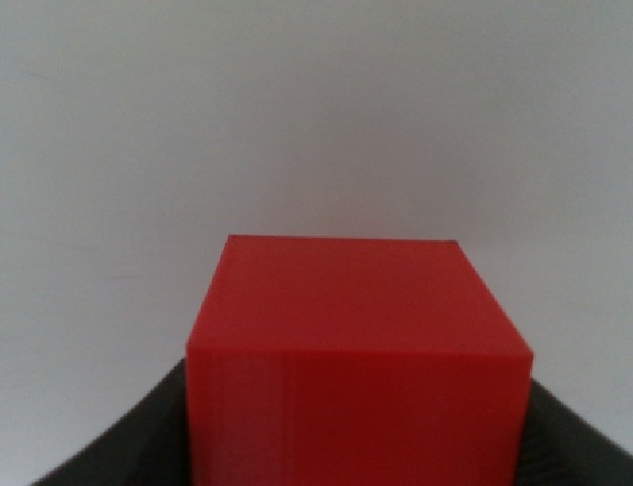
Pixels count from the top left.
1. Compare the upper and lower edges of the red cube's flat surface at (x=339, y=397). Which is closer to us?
upper
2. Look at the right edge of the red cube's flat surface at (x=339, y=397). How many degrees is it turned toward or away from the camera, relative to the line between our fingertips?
2 degrees away
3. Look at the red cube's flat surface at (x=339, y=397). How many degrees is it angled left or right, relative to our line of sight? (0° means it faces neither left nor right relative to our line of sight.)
5 degrees right
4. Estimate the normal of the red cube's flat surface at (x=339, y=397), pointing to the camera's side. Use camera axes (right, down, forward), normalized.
[0.04, 0.27, -0.96]
